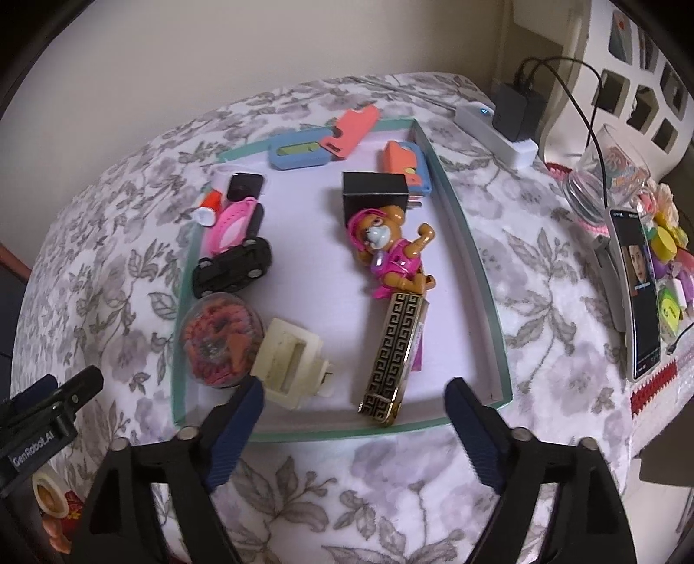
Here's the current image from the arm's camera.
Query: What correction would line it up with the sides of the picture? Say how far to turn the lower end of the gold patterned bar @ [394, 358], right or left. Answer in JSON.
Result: {"turn": "right", "degrees": 15}
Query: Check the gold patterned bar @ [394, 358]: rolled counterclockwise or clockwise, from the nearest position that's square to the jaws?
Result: clockwise
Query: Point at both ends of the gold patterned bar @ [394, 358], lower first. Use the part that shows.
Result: [375, 423] and [411, 293]
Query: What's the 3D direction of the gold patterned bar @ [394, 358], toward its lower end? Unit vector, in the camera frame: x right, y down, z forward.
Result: x=-0.27, y=0.94, z=-0.22
